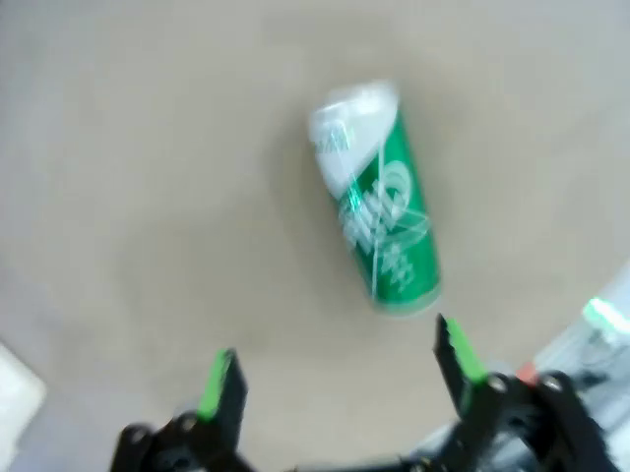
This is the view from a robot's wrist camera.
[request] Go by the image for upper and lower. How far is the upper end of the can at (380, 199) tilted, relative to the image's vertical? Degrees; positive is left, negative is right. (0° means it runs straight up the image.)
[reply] 18
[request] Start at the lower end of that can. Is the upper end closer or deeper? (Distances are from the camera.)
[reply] closer
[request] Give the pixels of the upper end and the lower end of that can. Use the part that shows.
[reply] (342, 88) and (413, 311)
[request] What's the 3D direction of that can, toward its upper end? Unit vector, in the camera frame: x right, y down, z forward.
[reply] (-0.35, -0.88, -0.33)
